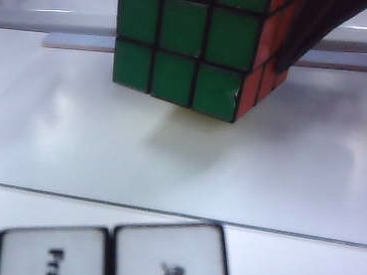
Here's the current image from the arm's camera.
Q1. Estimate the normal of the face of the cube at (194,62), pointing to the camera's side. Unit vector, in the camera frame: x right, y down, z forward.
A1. x=-0.35, y=0.44, z=-0.83

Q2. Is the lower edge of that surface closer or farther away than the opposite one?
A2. farther away

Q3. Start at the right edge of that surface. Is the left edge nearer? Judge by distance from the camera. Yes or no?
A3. no

